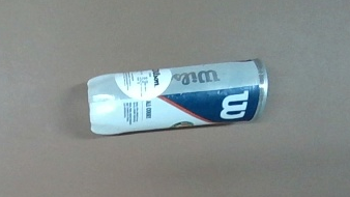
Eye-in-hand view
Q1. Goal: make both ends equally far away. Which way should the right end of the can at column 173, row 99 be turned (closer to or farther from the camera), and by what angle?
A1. turn it 12 deg closer to the camera

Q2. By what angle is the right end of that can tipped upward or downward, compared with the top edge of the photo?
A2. 6 deg up

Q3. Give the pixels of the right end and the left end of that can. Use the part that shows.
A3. column 267, row 89 and column 88, row 108

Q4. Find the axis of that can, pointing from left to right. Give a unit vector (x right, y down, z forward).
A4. (0.98, -0.07, 0.20)

